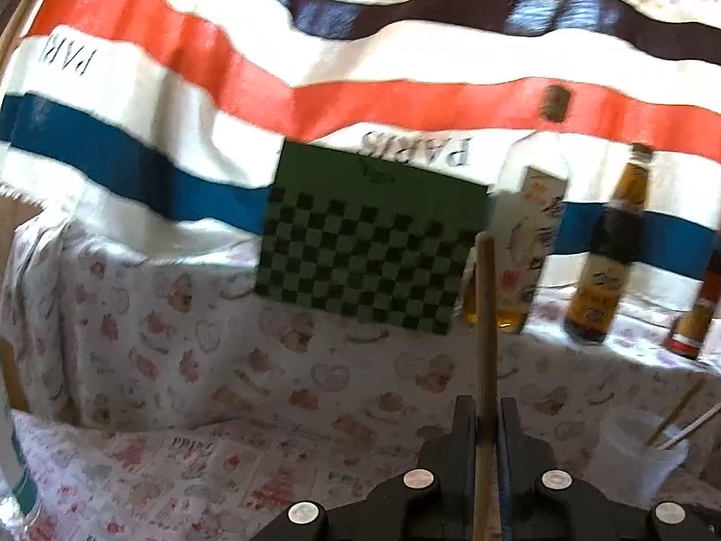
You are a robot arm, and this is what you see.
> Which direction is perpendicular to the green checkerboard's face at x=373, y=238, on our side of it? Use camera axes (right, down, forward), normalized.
[-0.10, 0.23, -0.97]
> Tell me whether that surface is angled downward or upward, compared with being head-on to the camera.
down
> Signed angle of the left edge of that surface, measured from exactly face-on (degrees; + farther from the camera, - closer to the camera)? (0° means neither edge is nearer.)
4
